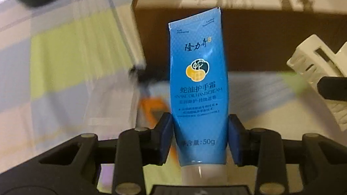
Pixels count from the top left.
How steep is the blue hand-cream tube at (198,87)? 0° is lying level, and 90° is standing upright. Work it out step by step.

Ends: upper (195,8); lower (202,166)
Axis, lower to upper (right, down, forward): x=0.00, y=-0.96, z=0.29
Up: x=-0.07, y=-0.51, z=-0.86
Result: 14°

